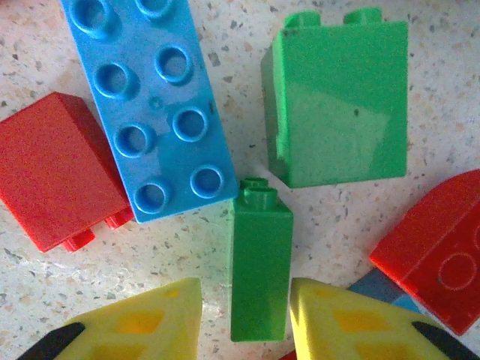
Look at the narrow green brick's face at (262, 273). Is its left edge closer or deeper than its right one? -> closer
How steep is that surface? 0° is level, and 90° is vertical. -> 2°
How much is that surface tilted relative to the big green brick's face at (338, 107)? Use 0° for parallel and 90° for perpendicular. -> 3°
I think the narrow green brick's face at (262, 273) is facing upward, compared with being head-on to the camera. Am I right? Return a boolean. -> false
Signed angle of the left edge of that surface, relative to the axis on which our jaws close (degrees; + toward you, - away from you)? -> 7
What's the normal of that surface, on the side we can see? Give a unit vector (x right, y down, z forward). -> (0.10, 0.19, -0.98)
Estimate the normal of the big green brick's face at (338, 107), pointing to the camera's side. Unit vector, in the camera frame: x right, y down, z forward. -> (0.09, 0.15, -0.99)
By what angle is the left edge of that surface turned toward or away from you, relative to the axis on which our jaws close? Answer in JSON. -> {"direction": "toward", "degrees": 6}
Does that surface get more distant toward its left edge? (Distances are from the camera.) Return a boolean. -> false
